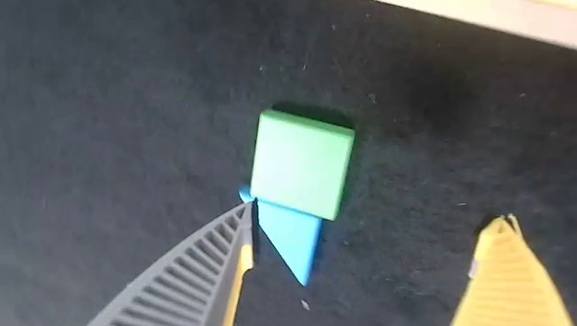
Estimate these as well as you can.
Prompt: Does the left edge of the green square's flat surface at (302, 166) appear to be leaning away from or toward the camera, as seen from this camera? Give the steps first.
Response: Normal (right, down, forward): x=-0.28, y=0.34, z=-0.90
Result: away from the camera

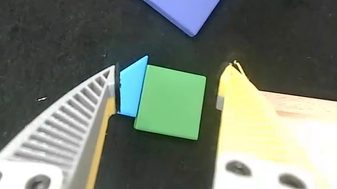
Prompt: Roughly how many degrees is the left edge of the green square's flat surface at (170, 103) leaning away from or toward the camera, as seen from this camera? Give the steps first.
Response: Normal (right, down, forward): x=0.26, y=0.04, z=-0.97
Result: 15 degrees toward the camera

